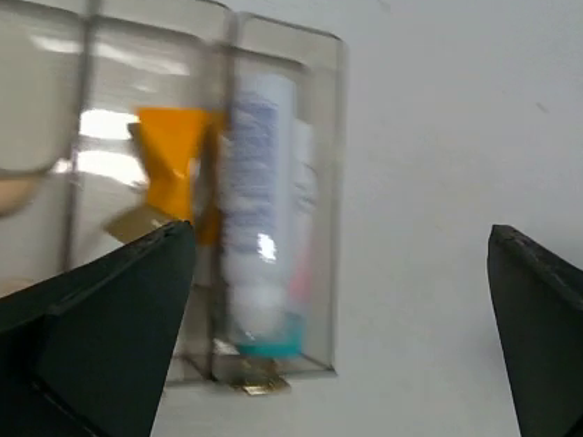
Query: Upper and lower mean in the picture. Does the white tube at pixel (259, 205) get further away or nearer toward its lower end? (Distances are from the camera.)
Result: Nearer.
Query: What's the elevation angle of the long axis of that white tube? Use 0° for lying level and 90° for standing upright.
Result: 4 deg.
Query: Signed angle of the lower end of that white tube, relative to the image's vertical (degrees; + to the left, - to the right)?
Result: 2
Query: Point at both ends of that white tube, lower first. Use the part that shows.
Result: (255, 341) and (263, 73)
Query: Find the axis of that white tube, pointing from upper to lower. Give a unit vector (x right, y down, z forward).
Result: x=-0.01, y=0.99, z=-0.12
